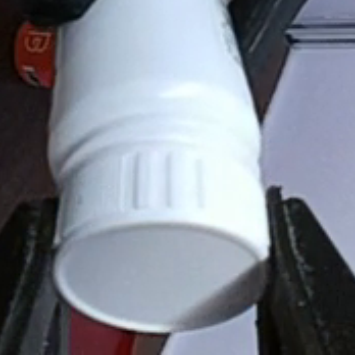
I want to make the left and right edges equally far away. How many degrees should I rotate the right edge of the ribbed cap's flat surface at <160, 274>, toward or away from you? 0°.
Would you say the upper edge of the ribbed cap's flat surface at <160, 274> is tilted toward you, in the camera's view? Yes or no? Yes.
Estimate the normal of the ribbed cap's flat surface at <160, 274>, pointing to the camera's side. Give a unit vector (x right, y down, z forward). [0.02, 0.70, -0.71]
